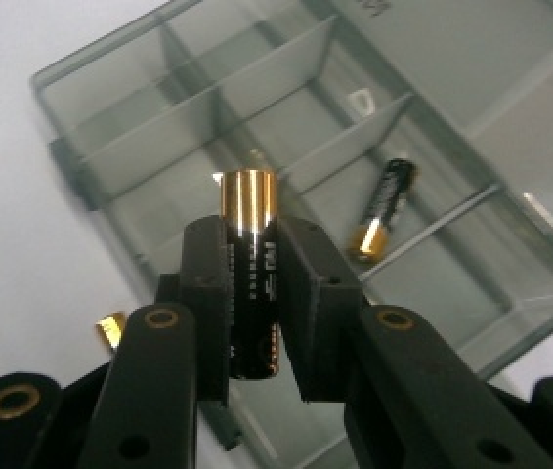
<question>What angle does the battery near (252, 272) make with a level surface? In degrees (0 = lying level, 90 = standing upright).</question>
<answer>5 degrees</answer>
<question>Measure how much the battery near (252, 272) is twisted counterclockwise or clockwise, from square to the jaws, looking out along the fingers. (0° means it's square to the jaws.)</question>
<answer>1 degree CCW</answer>
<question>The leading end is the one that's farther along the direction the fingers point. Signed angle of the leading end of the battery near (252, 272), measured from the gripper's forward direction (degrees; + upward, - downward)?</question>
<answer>60</answer>
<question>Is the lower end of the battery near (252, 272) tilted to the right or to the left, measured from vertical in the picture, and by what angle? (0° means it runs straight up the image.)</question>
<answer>2 degrees right</answer>
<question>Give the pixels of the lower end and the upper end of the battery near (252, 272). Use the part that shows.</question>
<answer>(255, 378) and (249, 170)</answer>
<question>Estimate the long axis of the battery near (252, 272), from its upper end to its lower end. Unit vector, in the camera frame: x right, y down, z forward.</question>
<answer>x=0.04, y=0.98, z=-0.20</answer>
